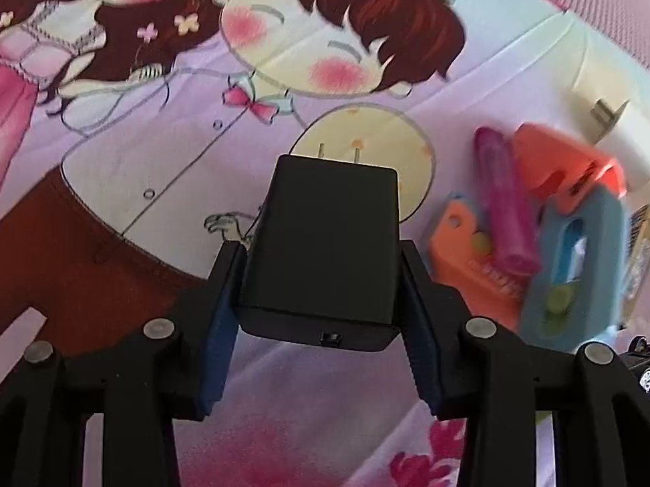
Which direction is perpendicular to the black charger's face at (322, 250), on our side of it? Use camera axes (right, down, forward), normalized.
[0.09, -0.49, -0.87]
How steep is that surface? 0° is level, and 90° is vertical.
12°.
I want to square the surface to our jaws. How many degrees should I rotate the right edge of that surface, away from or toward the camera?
Turn it 3° toward the camera.
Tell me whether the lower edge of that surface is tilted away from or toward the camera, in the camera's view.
Toward the camera.
